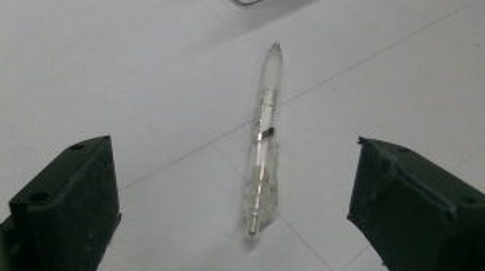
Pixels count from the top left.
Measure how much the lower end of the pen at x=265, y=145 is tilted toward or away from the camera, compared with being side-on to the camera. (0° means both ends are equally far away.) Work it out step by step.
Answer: Ends: lower x=257, y=238; upper x=273, y=44
Axis, upper to lower (right, down, forward): [-0.09, 0.72, -0.68]
Result: 46 degrees toward
